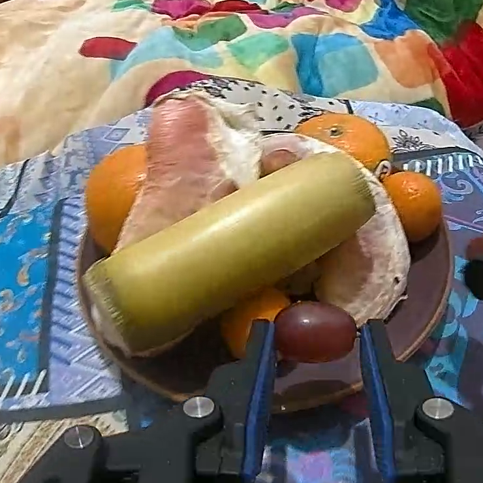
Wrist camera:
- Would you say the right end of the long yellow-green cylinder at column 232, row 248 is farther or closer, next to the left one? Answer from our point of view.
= Farther.
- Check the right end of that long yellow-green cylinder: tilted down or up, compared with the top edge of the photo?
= Up.
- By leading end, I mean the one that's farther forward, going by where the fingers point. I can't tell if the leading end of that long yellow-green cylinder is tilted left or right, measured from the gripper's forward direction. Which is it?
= Right.
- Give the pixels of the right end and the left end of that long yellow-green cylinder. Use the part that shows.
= column 368, row 174 and column 99, row 324
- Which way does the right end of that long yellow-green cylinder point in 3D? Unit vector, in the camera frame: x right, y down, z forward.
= [0.85, -0.47, 0.24]
